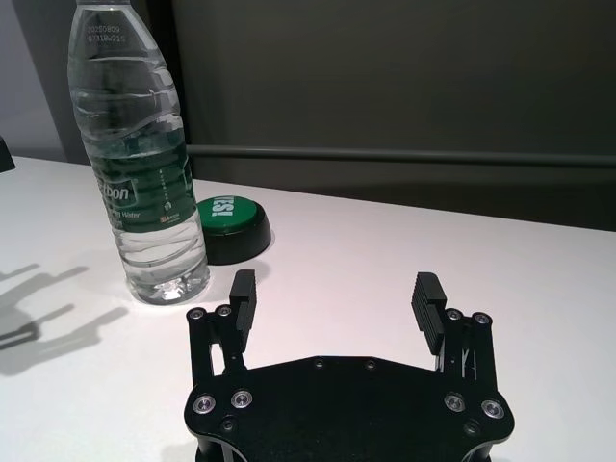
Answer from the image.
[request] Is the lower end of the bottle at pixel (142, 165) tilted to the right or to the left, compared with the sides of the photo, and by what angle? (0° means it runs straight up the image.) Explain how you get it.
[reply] Ends: lower (177, 302); upper (101, 0)
Result: 14 degrees right.
